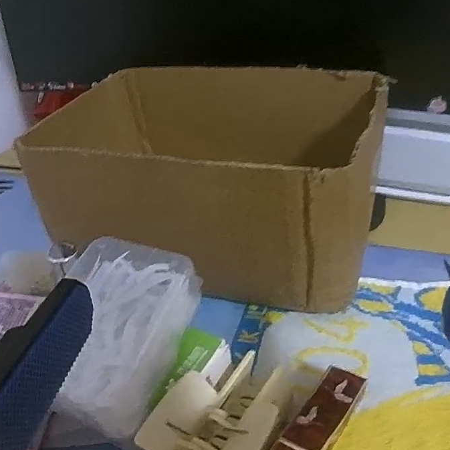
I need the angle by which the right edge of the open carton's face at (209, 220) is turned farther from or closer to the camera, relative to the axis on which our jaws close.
closer to the camera by 16 degrees
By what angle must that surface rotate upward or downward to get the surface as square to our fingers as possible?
turn it upward by 17 degrees
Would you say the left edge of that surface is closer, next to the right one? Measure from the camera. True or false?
false
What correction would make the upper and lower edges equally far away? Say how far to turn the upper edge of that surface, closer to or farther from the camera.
turn it farther from the camera by 42 degrees
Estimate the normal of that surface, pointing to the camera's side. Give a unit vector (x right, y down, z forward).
x=-0.35, y=0.63, z=-0.70
